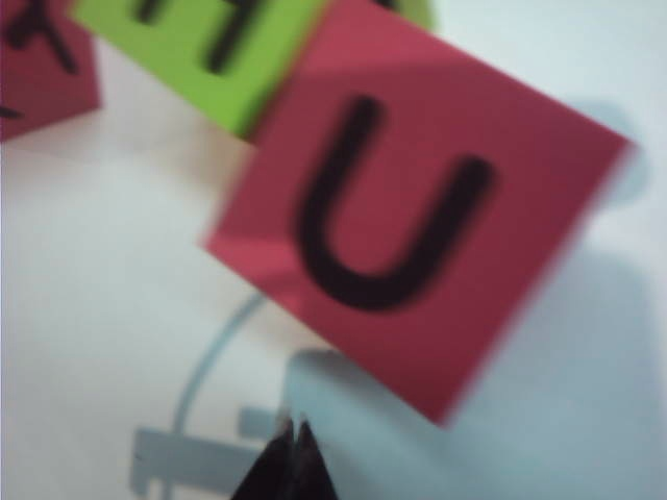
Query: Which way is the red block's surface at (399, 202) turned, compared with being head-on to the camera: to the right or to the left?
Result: Left.
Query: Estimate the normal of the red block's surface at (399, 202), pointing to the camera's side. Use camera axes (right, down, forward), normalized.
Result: (-0.29, -0.03, -0.96)
